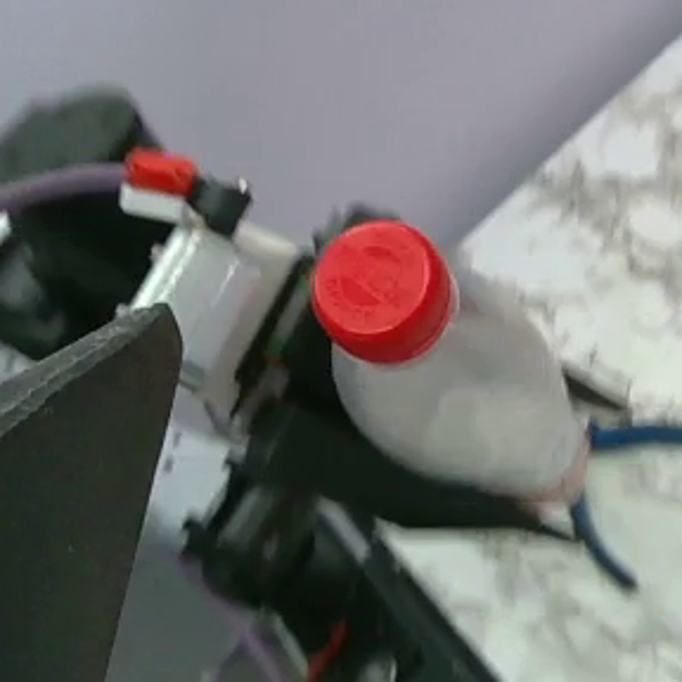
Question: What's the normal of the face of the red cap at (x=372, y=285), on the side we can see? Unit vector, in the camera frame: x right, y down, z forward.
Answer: [-0.30, -0.22, -0.93]

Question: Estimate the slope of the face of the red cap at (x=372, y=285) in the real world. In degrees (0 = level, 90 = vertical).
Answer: 36°

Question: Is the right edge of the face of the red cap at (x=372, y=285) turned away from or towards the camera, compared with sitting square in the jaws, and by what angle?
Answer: 8° towards the camera

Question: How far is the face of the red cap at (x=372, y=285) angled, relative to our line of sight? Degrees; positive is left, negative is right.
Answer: 16

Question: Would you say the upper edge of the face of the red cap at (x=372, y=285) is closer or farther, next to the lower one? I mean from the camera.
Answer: farther

